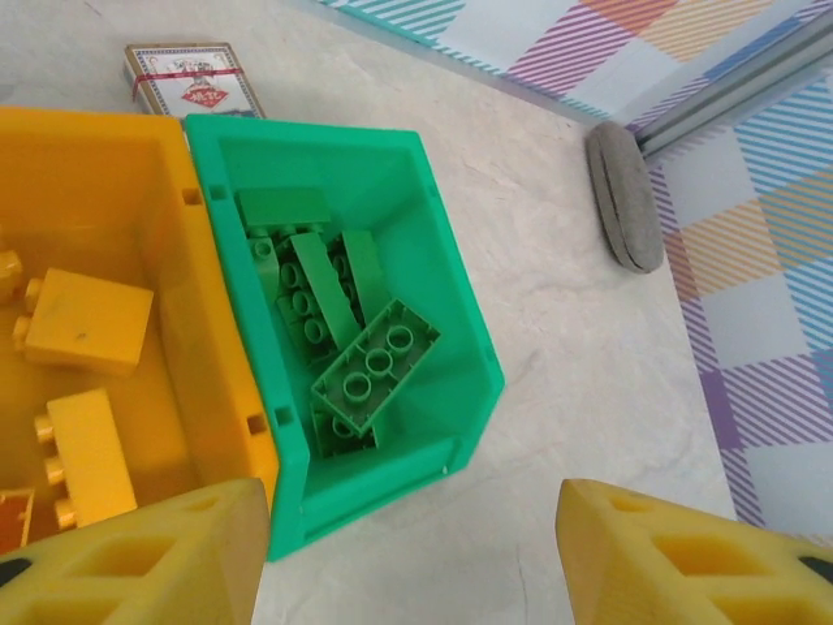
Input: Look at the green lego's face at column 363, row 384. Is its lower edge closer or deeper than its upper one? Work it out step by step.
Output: Normal (right, down, forward): (0.09, -0.38, -0.92)
Result: Closer.
